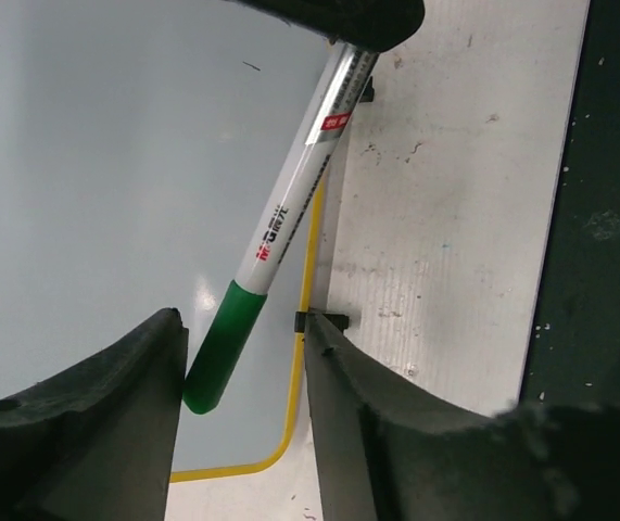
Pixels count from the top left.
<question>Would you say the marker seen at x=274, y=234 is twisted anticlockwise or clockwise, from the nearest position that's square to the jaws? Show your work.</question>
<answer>Ends: upper x=358, y=45; lower x=194, y=412
Axis, lower to upper (right, down, forward): (0.42, -0.87, -0.28)
Fingers: (-0.06, -0.77, 0.64)
Result: Clockwise</answer>
